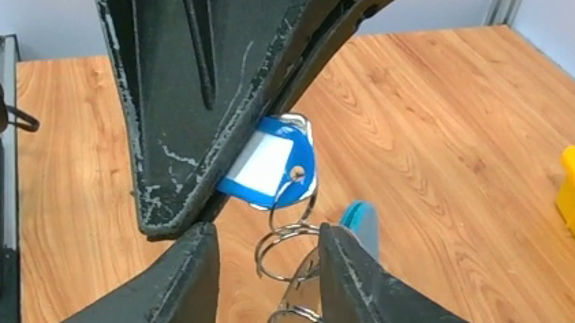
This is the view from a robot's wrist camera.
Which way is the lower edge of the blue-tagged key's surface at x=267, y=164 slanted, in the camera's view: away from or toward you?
toward me
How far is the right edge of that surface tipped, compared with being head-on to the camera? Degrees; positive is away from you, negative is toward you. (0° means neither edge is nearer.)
-17
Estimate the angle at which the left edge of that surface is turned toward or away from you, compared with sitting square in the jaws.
15° away from me
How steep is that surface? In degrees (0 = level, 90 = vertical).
45°
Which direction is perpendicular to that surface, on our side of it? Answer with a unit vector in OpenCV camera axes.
x=-0.25, y=-0.16, z=-0.95
